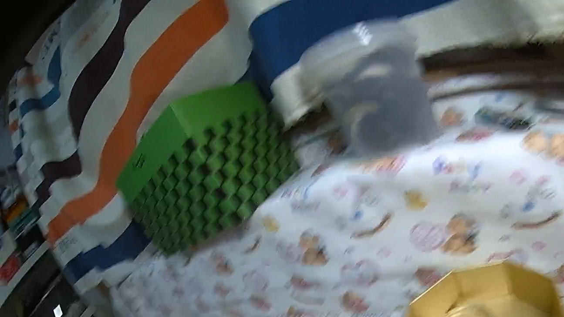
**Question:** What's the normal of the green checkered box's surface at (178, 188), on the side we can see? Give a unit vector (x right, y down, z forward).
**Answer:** x=-0.44, y=0.33, z=-0.84

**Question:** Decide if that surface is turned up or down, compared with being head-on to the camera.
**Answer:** down

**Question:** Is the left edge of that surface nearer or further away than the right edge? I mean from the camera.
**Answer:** further away

